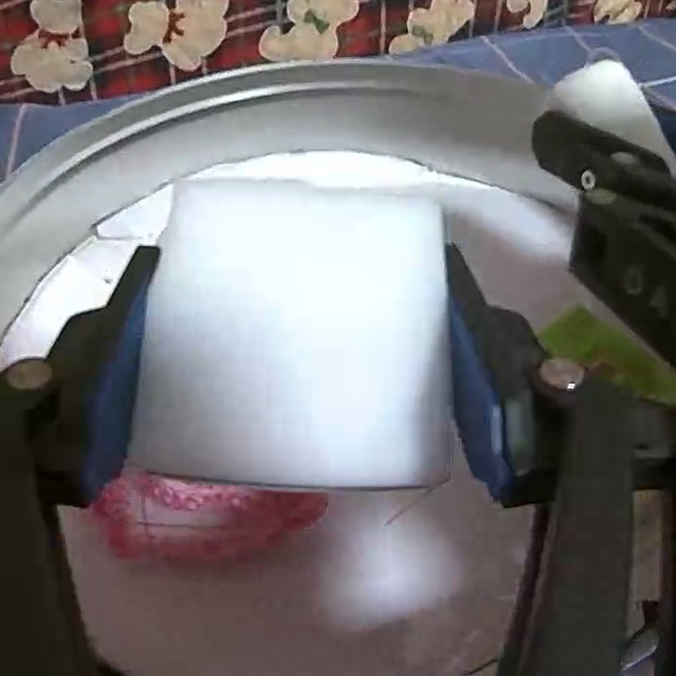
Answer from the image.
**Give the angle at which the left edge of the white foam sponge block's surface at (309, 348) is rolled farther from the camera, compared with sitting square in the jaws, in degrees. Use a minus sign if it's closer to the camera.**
-4

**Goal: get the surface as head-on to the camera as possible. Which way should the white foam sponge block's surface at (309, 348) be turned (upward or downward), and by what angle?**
Turn it 10° down

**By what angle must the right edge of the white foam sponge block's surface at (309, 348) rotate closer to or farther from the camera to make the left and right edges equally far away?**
Turn it 6° closer to the camera

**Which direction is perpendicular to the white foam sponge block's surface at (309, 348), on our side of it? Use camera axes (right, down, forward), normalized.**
(0.15, -0.19, -0.97)

